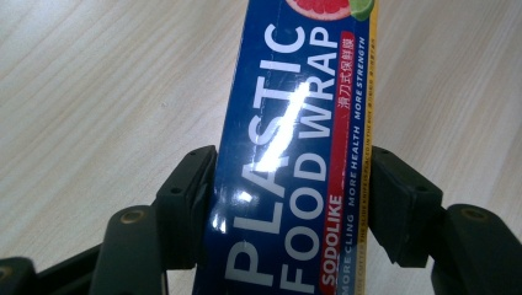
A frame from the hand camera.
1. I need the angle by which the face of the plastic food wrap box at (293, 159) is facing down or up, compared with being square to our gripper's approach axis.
Up by 31°
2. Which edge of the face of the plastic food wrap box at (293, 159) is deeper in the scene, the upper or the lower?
The upper edge
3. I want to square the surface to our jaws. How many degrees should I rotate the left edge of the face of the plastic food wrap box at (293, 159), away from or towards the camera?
Turn it towards the camera by 2°
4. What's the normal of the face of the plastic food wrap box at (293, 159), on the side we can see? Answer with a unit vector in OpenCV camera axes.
(-0.03, -0.24, -0.97)
